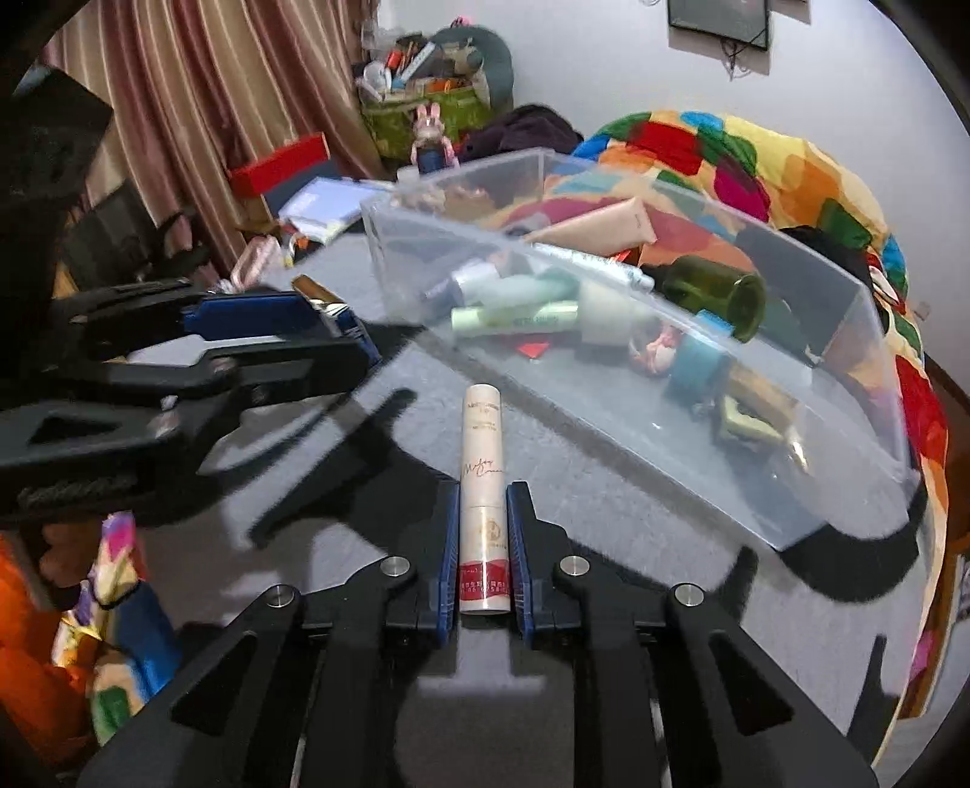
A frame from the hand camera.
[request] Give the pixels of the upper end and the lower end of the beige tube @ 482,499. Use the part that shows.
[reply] 483,384 and 482,613
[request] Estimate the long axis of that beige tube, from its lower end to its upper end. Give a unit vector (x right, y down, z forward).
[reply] (0.00, -0.71, 0.70)
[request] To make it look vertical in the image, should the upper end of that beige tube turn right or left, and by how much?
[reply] 0°.
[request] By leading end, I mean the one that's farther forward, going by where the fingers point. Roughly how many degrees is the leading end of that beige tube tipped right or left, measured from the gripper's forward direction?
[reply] Right by 1°.
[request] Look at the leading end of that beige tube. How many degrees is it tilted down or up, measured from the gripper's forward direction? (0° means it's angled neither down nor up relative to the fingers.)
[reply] Up by 32°.
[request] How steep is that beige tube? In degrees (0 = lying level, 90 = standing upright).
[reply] 2°.
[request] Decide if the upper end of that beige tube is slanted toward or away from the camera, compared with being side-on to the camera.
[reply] Away from the camera.
